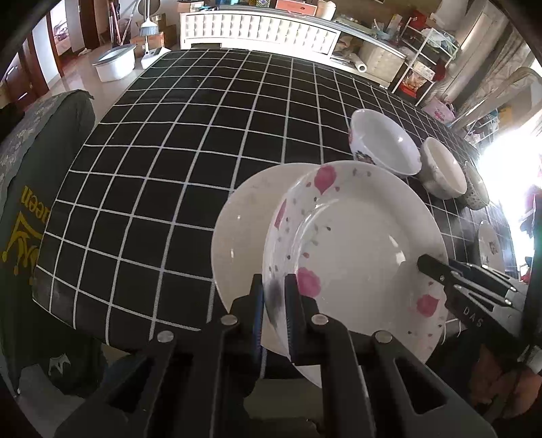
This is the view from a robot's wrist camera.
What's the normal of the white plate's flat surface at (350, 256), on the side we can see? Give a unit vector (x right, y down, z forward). [0.21, -0.28, -0.94]
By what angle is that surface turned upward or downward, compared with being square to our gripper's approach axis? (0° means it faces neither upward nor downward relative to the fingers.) up by 31°
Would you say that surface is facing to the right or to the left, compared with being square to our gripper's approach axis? right
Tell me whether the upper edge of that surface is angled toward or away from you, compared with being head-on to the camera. away
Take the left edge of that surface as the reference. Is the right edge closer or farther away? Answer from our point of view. farther away
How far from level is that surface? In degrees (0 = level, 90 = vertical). 7°
